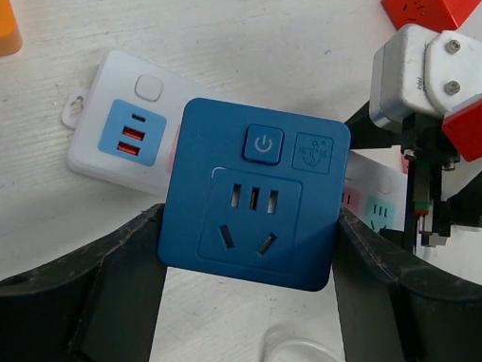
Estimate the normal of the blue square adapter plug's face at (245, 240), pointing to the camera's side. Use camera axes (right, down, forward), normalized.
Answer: x=-0.06, y=-0.09, z=-0.99
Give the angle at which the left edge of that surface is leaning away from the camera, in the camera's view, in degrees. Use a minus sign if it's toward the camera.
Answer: 3
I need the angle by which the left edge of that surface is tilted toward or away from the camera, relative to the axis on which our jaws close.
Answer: Toward the camera by 1°.
